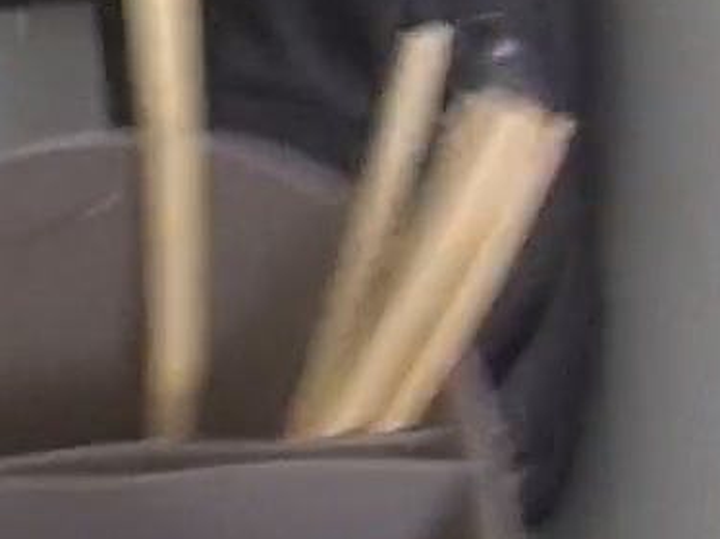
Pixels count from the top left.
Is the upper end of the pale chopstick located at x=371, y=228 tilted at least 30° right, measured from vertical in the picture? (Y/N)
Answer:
N
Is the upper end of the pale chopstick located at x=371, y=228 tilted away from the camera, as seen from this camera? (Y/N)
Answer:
N
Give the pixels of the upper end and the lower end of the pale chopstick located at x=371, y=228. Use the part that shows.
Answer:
x=435, y=19 and x=292, y=434
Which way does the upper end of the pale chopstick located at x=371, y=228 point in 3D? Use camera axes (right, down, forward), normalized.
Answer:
[0.37, -0.88, -0.30]
